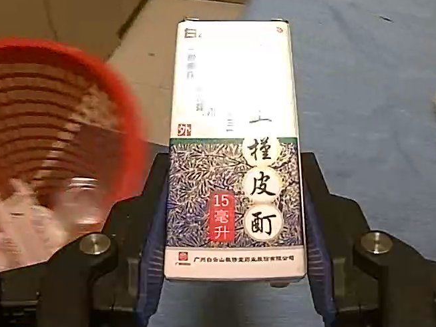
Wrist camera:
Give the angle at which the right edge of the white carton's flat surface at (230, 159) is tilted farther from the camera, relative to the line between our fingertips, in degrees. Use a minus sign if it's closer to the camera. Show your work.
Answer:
Normal (right, down, forward): [-0.06, -0.30, -0.95]
Line between the fingertips: [1.00, 0.01, -0.03]
Result: -2
